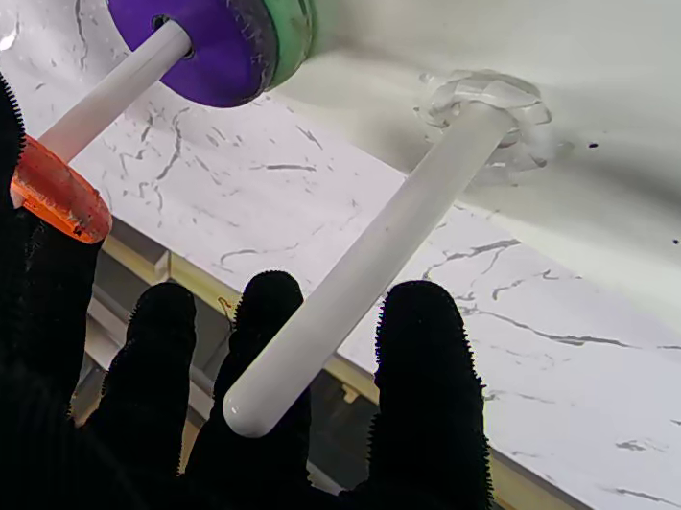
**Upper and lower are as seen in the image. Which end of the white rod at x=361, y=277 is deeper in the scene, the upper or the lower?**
Upper.

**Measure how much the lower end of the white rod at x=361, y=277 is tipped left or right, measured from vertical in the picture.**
39 degrees left.

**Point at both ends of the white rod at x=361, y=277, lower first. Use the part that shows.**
x=234, y=430 and x=499, y=109

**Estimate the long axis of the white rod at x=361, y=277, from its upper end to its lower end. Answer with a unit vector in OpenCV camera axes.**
x=-0.58, y=0.72, z=-0.38

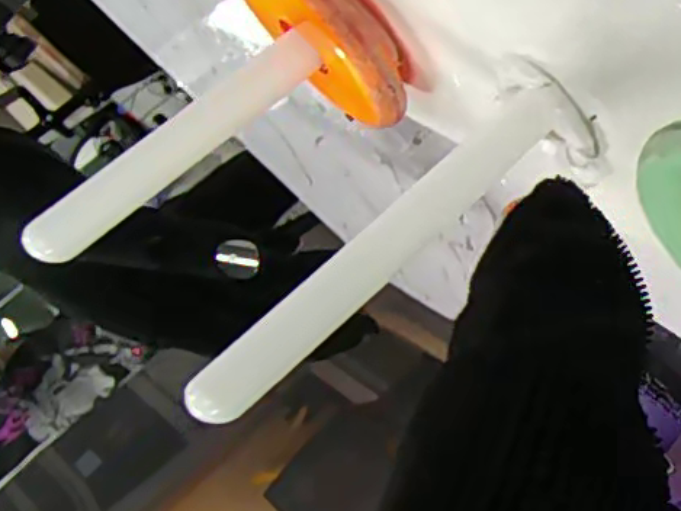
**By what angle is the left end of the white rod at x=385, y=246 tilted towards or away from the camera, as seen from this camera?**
7 degrees towards.

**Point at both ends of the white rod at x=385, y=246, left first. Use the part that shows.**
x=196, y=417 and x=552, y=97

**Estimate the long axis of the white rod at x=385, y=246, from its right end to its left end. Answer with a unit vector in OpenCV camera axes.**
x=-0.70, y=0.71, z=-0.08

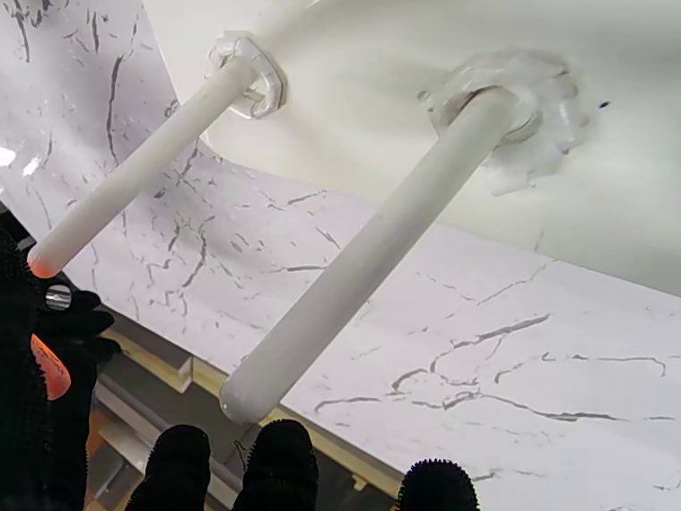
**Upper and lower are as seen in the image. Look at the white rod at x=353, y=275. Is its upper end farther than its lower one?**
Yes.

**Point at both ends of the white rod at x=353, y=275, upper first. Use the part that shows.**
x=512, y=94 and x=228, y=416

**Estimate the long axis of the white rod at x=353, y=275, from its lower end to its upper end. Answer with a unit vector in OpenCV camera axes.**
x=0.57, y=-0.68, z=0.47

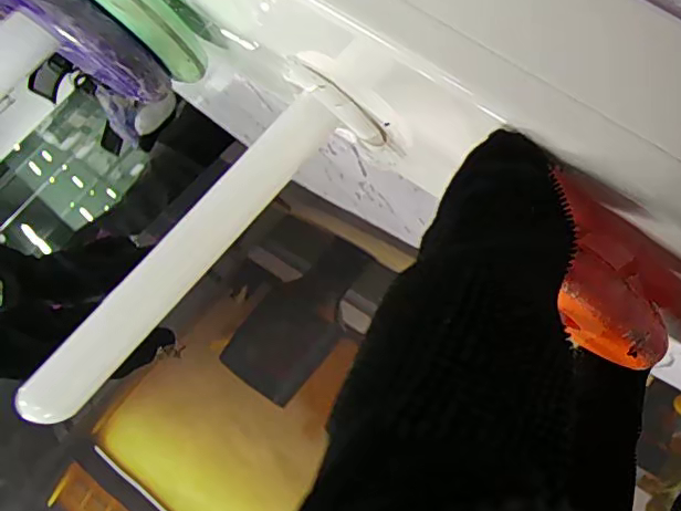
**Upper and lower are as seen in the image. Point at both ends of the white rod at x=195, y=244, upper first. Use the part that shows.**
x=330, y=99 and x=34, y=422

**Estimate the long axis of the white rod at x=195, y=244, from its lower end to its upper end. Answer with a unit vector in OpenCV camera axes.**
x=0.60, y=-0.80, z=-0.01

